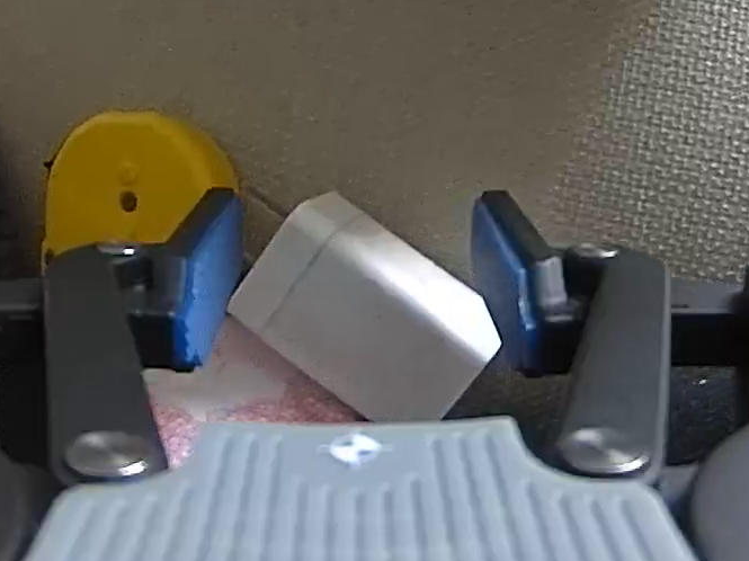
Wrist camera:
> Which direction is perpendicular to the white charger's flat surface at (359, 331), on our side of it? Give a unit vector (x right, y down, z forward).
x=-0.33, y=0.20, z=-0.92
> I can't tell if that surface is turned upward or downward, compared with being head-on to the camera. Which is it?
downward
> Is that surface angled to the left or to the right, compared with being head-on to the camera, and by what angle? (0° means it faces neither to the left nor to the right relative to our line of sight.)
to the left by 21°
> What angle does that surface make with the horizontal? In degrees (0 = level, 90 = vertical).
18°
